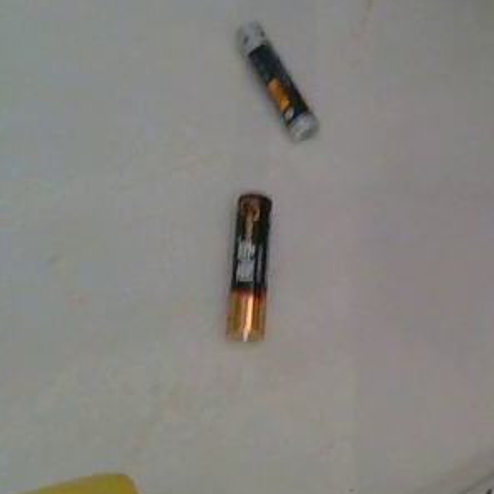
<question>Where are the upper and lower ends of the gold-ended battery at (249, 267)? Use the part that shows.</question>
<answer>(254, 194) and (244, 340)</answer>
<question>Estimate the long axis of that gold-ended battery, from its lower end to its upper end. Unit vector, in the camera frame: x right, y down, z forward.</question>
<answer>[0.07, -0.93, 0.36]</answer>
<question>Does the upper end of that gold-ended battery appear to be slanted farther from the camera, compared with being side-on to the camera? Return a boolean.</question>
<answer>true</answer>
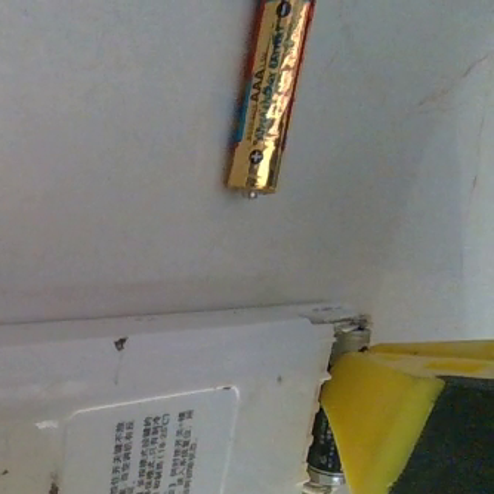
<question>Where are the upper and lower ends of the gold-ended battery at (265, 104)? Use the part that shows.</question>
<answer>(282, 0) and (250, 196)</answer>
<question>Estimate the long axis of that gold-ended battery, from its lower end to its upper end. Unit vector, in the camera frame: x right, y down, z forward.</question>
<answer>[0.13, -0.99, 0.01]</answer>
